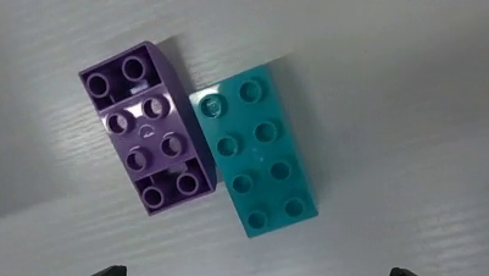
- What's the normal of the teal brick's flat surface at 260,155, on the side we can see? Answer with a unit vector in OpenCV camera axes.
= x=-0.12, y=0.18, z=-0.98
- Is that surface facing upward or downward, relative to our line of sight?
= Down
